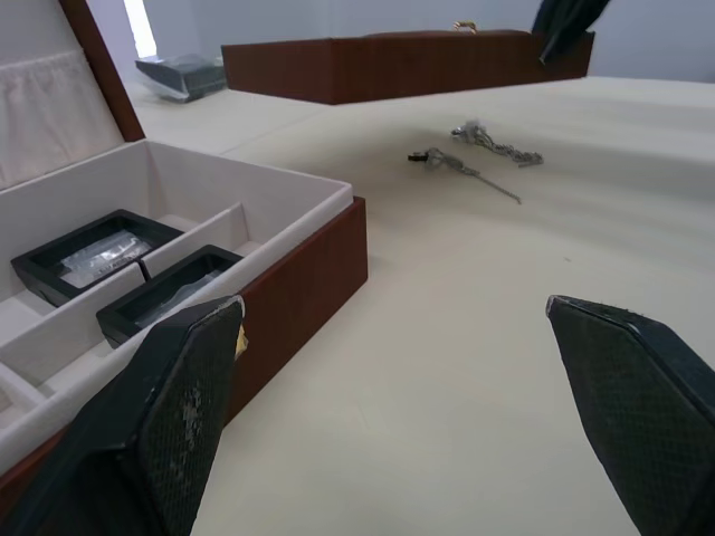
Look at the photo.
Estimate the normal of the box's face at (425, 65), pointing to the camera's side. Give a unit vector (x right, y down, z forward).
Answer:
x=0.54, y=0.43, z=-0.72
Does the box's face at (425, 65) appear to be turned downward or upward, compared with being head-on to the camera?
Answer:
down
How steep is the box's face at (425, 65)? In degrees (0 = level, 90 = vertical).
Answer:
88°
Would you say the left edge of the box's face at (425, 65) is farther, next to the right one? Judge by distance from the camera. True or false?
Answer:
false
